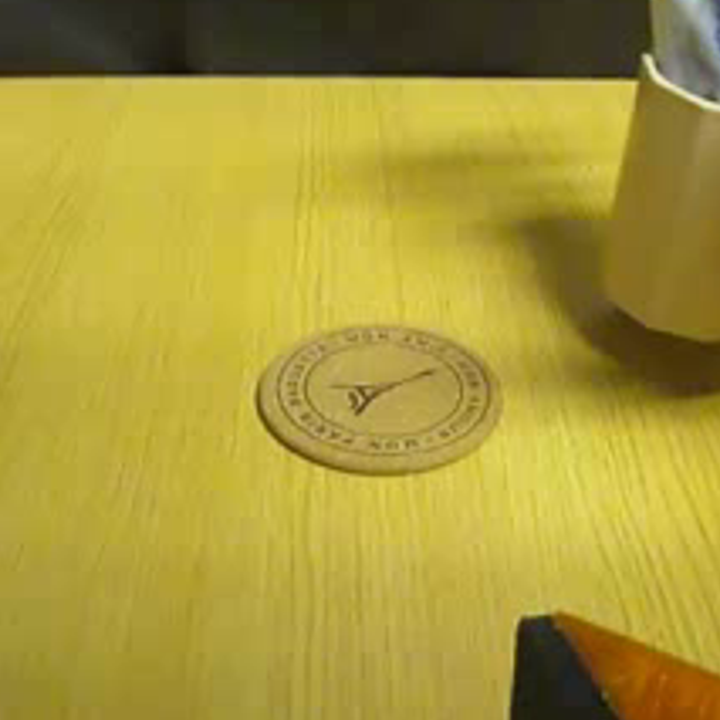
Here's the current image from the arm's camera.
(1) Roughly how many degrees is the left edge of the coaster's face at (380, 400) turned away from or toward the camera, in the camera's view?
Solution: Toward by 2°
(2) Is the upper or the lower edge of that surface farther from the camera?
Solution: Upper
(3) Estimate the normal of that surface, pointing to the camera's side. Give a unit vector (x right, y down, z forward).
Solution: x=0.02, y=-0.77, z=-0.64
